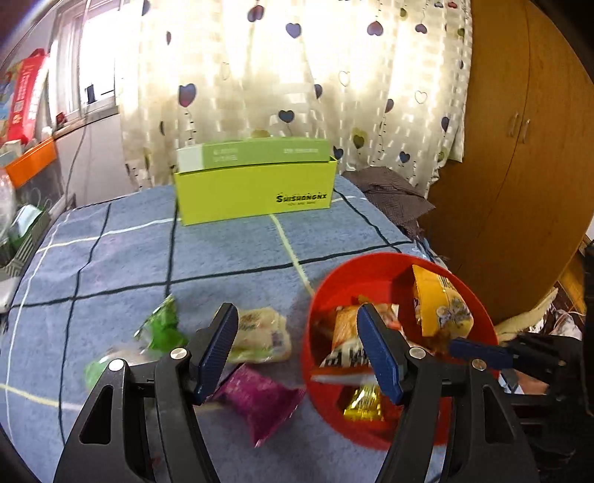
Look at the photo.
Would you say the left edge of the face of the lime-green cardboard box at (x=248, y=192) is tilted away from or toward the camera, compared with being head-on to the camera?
toward
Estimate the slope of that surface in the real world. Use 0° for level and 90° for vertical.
89 degrees
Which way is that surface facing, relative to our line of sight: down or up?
down
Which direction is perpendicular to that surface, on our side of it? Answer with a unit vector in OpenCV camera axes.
x=0.33, y=0.62, z=-0.72
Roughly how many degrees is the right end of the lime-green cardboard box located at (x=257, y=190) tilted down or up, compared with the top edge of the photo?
6 degrees up
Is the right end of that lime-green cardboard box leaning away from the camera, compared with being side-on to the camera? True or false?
true
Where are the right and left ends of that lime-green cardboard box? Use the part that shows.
(x=337, y=185) and (x=177, y=202)
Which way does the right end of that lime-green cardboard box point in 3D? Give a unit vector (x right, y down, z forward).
x=0.94, y=-0.14, z=0.31
